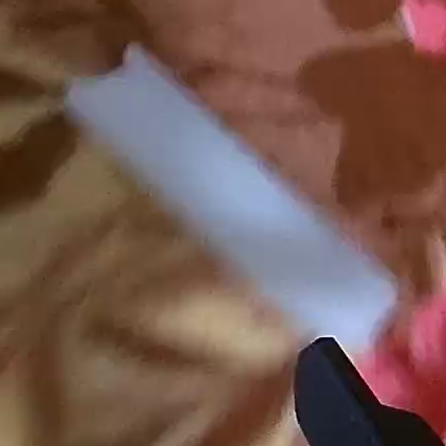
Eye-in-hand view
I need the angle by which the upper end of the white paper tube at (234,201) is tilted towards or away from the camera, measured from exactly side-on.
1° away
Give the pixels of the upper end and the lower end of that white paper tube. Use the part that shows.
(90,62) and (372,345)
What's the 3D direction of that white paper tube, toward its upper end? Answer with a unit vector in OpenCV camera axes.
(-0.71, -0.71, 0.00)
